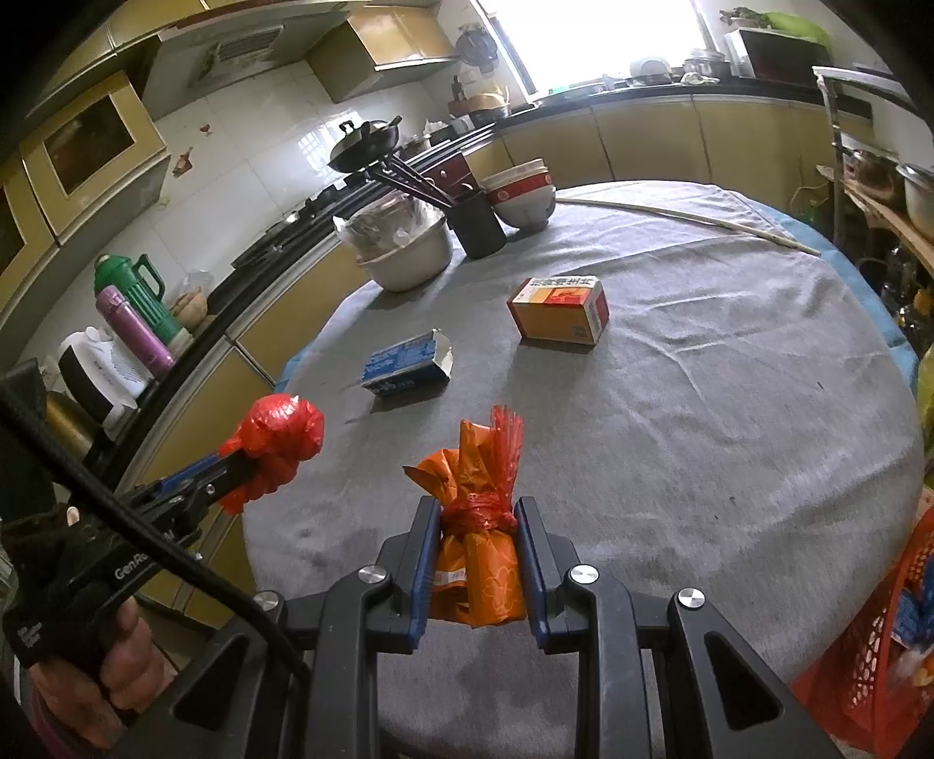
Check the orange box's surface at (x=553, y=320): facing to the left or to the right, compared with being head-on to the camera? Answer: To the left
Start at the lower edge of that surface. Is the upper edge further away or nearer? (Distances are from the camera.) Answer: Nearer
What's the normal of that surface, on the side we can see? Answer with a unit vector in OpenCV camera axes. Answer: x=-0.54, y=0.71, z=-0.45
